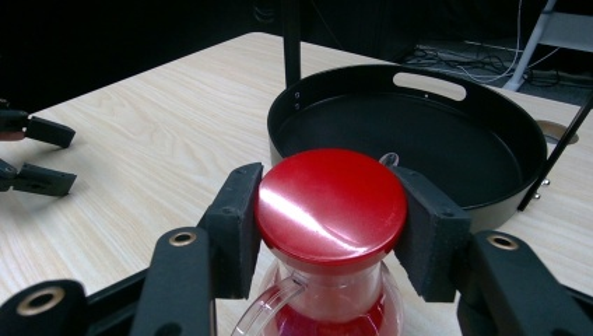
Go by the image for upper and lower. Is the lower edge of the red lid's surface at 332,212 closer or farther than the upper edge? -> closer
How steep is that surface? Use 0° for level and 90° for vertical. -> 3°
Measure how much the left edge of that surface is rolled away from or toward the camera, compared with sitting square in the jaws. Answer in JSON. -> {"direction": "away", "degrees": 3}
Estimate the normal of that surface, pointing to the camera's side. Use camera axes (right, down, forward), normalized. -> x=-0.04, y=-0.72, z=-0.69
